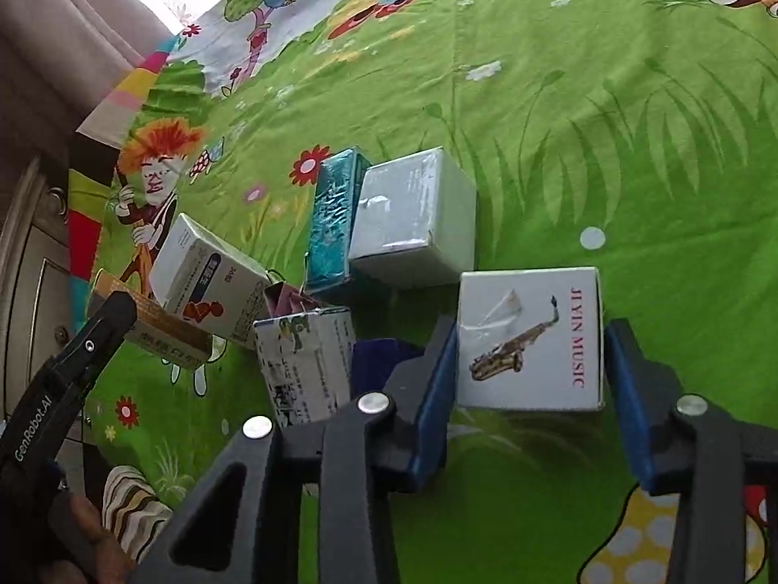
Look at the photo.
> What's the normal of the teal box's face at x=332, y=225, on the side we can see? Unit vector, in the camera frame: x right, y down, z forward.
x=-0.57, y=-0.28, z=-0.77
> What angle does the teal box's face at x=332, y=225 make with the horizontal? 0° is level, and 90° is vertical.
2 degrees
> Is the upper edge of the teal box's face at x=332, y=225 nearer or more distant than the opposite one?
more distant
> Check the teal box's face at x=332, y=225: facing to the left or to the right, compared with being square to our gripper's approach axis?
to the left
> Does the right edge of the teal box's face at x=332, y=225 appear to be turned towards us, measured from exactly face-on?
yep
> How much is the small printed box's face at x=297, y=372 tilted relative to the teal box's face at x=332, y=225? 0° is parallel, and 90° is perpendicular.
22 degrees
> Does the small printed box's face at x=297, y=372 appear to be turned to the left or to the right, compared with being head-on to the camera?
to the left
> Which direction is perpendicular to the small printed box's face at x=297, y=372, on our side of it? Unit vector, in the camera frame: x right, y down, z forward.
x=-0.39, y=0.03, z=-0.92
